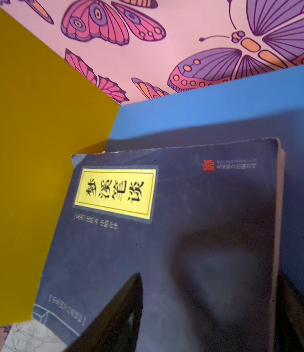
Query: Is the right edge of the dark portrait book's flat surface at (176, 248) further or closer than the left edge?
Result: Closer.
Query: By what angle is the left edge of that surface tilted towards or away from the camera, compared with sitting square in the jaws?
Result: 30 deg away.
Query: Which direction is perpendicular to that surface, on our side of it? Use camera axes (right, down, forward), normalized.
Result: (-0.70, -0.25, -0.68)
